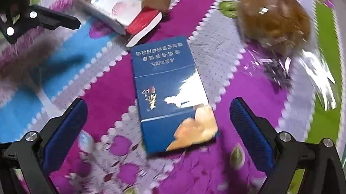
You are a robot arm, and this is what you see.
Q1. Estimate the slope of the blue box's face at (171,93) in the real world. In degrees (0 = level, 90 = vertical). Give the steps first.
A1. Normal (right, down, forward): (-0.04, -0.40, -0.92)
Up: (-0.04, -0.39, -0.92)
Result: 1 deg.

